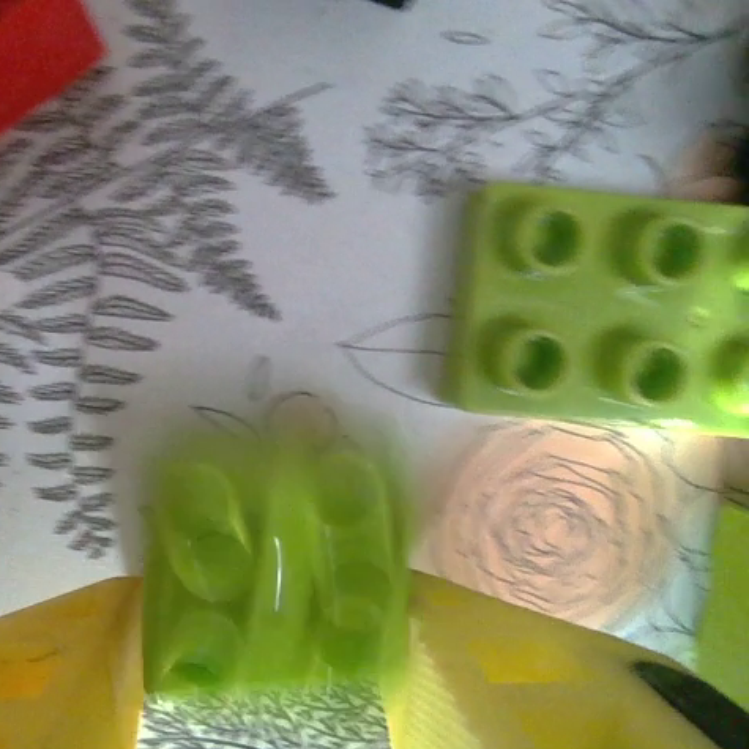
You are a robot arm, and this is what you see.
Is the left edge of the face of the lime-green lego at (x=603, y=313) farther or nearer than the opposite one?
nearer
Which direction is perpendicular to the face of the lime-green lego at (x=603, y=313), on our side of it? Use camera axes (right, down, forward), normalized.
[0.17, 0.07, -0.98]
